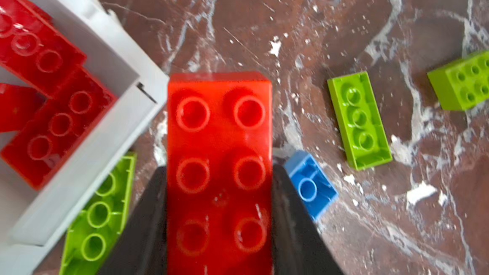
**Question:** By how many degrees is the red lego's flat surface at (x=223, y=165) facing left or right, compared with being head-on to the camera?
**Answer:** 5 degrees right

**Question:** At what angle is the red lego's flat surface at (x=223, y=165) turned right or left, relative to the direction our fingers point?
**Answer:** 4 degrees right

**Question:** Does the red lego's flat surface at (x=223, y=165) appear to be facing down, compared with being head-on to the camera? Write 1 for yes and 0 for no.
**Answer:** 1

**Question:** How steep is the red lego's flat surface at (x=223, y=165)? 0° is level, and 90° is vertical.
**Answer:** 12 degrees

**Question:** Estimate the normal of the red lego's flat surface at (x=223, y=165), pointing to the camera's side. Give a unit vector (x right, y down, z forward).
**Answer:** [0.15, 0.28, -0.95]

